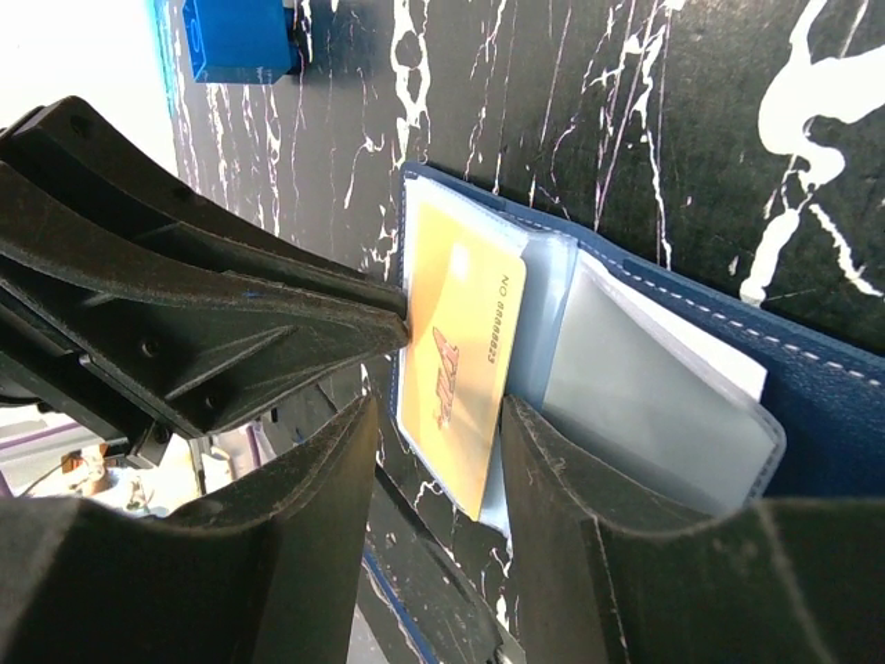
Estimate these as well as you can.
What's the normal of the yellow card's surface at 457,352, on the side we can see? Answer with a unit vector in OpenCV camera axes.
(-0.85, 0.15, -0.50)

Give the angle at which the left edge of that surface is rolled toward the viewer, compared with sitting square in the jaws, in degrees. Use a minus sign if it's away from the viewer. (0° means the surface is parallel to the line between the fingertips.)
-59

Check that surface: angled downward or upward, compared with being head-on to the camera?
Downward

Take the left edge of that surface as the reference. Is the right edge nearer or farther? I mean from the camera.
Nearer

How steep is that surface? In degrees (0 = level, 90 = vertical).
3°

